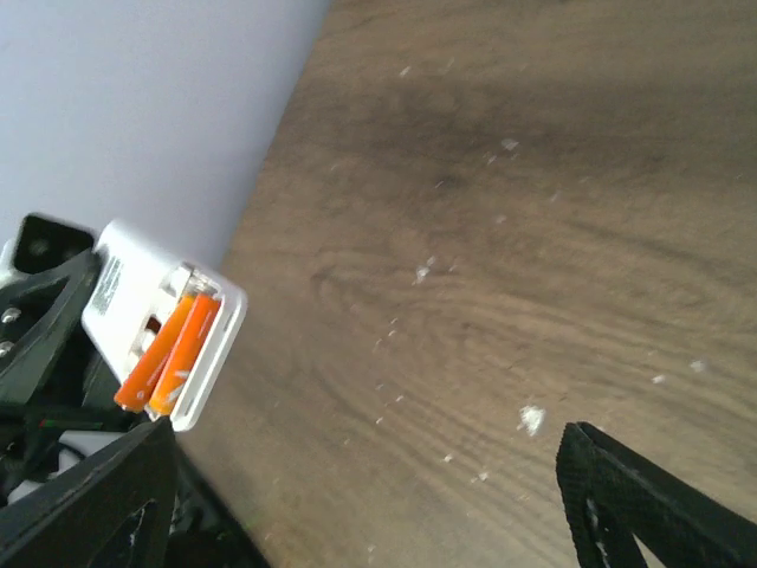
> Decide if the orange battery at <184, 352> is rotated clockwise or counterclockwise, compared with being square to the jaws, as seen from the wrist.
clockwise
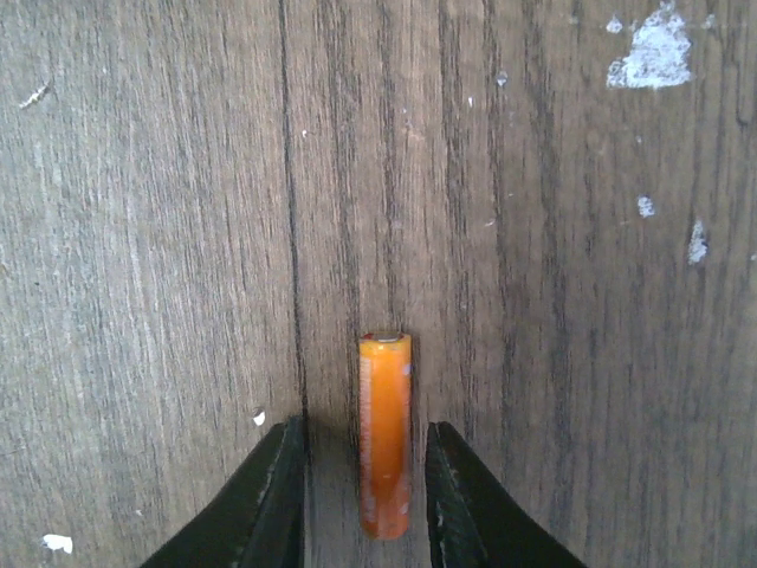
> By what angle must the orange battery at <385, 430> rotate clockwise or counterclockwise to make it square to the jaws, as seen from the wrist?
0 degrees
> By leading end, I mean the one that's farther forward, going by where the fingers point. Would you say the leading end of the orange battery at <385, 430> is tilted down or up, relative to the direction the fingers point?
up
